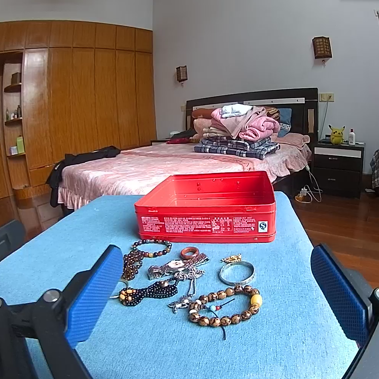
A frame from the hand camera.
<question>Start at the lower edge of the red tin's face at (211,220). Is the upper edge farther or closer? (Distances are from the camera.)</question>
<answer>Closer.</answer>
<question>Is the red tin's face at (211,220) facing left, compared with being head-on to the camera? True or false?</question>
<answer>True.</answer>
